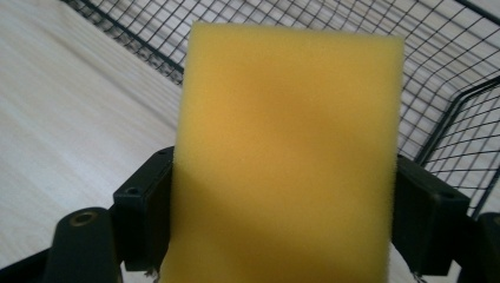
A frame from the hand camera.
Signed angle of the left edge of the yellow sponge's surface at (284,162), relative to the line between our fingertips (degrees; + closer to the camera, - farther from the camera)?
-4
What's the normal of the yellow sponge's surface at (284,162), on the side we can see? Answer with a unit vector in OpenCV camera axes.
[-0.06, -0.01, -1.00]
